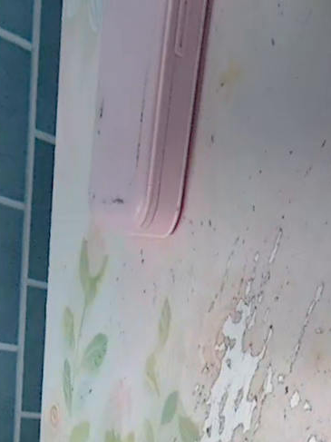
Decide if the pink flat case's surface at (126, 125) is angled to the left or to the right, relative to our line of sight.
Left.
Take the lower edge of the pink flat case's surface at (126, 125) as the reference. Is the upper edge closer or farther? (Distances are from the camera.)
Farther.
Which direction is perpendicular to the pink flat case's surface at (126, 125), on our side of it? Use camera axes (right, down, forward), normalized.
x=-0.84, y=-0.21, z=-0.49
